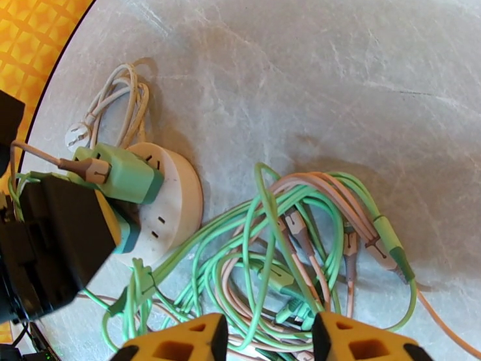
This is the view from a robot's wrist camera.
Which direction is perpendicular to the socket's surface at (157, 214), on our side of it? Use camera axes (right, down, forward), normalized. [-0.33, -0.19, -0.92]
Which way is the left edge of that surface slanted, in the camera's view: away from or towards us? away
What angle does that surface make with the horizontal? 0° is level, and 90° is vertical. 5°
